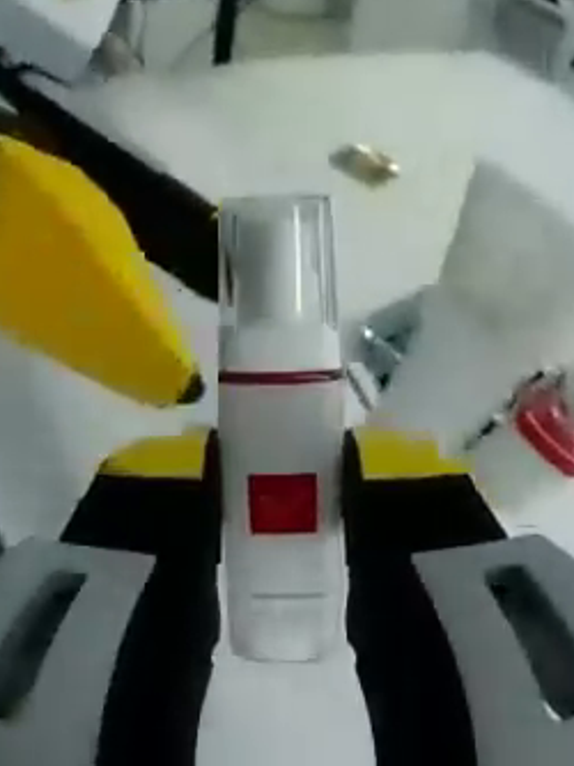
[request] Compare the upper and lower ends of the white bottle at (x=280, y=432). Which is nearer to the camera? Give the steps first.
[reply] Ends: lower (x=289, y=661); upper (x=273, y=197)
Axis, upper to lower (right, down, forward): (0.03, 0.99, 0.11)
Result: Upper.
